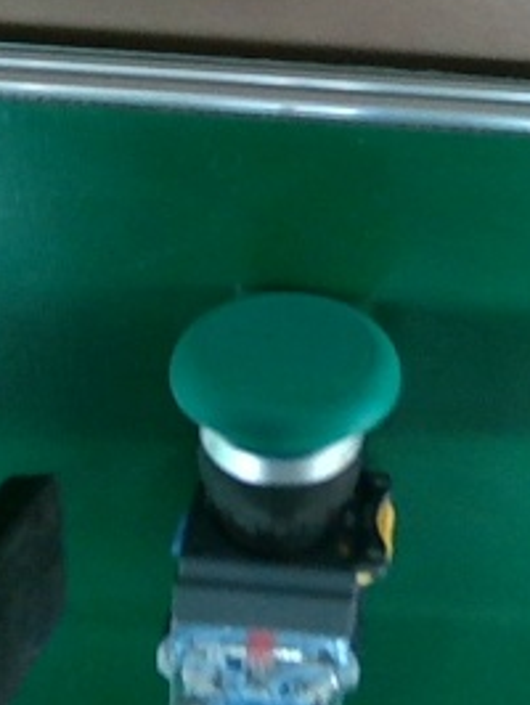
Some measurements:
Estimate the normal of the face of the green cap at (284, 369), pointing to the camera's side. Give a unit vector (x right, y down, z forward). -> (-0.03, -0.64, -0.76)
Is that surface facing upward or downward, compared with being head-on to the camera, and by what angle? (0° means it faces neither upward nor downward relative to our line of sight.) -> Upward by 39 degrees
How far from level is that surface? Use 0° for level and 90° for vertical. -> 73 degrees
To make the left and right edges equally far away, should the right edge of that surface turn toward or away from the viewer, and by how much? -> Turn it away from the viewer by 1 degree
